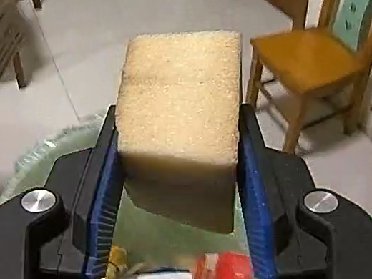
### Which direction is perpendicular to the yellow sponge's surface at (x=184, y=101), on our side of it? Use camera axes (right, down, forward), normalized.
[-0.08, -0.45, -0.89]

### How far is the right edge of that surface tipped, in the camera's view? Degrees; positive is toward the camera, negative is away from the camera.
6

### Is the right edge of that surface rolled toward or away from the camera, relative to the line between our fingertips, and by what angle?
toward by 6 degrees

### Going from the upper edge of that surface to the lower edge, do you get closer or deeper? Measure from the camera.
closer

